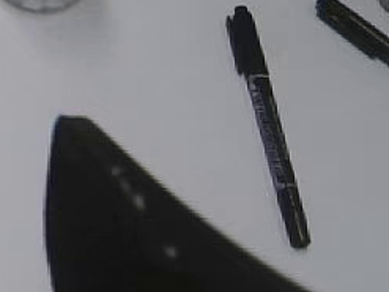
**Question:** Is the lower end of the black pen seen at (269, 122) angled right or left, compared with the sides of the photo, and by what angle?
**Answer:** 15 degrees right

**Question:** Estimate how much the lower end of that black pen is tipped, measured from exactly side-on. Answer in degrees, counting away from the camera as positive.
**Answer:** -30

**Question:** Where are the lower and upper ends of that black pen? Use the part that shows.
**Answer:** (302, 248) and (238, 6)

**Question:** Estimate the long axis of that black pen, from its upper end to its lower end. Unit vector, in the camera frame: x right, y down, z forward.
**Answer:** x=0.12, y=0.87, z=-0.48

